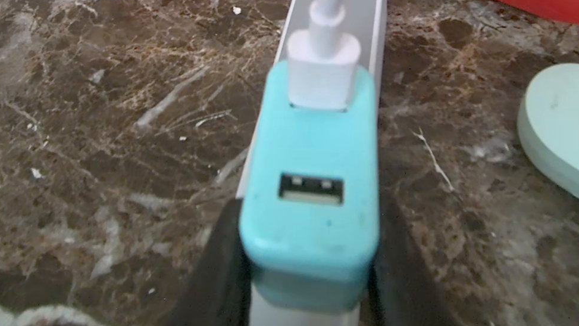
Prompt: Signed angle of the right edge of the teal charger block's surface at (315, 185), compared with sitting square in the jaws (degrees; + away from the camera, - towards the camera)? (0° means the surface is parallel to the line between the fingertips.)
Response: -2

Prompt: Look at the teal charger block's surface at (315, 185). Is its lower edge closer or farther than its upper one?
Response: Closer

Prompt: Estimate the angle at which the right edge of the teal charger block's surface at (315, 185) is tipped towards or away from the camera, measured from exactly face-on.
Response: 1 deg towards the camera

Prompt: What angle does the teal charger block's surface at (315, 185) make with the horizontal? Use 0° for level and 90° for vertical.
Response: 9 deg

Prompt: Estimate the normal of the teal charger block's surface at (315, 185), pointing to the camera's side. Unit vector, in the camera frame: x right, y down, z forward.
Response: (-0.07, -0.31, -0.95)

